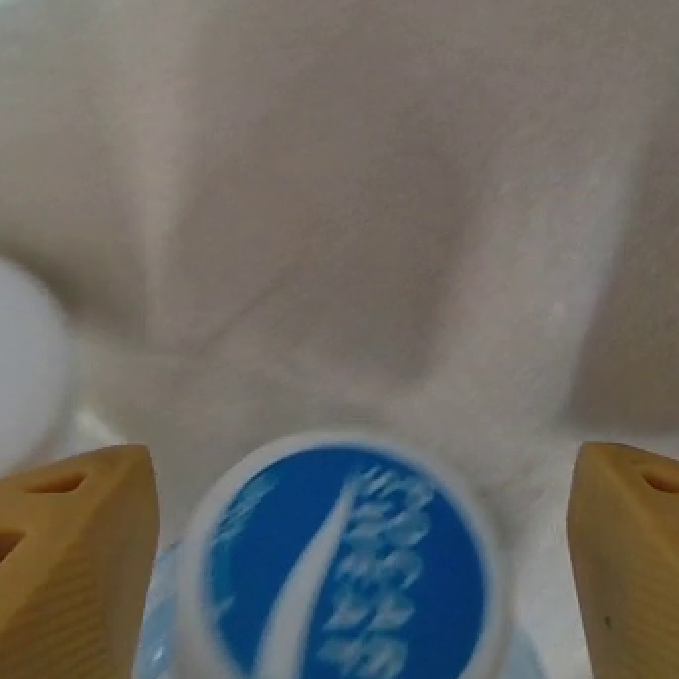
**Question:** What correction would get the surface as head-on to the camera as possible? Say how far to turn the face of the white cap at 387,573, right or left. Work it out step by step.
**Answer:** Normal (right, down, forward): x=0.18, y=-0.52, z=-0.84
Result: turn it 14° left

